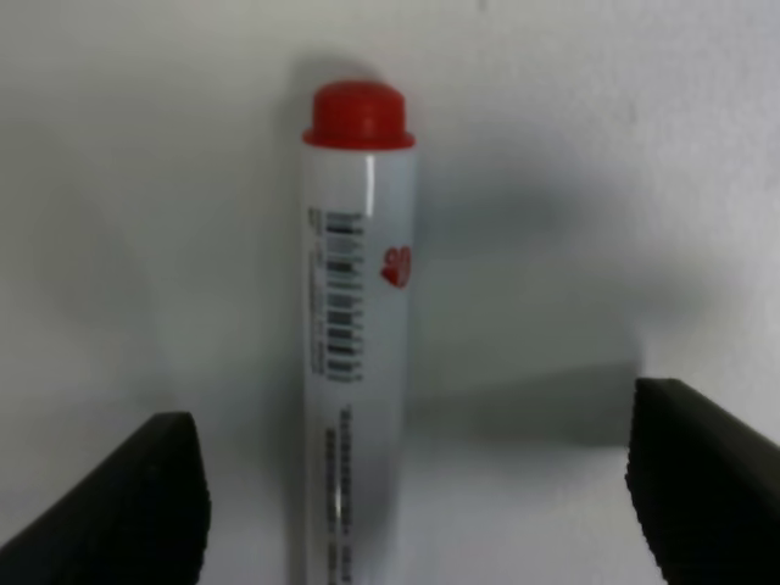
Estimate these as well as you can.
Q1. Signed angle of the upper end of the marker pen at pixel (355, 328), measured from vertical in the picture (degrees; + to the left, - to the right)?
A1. 0

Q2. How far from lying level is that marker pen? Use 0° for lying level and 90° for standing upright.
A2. 3 degrees

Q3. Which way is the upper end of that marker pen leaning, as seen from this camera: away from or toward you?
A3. toward

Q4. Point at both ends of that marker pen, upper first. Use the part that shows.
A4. (356, 81) and (352, 584)

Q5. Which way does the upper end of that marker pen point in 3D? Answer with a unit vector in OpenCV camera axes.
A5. x=0.02, y=-0.94, z=-0.35

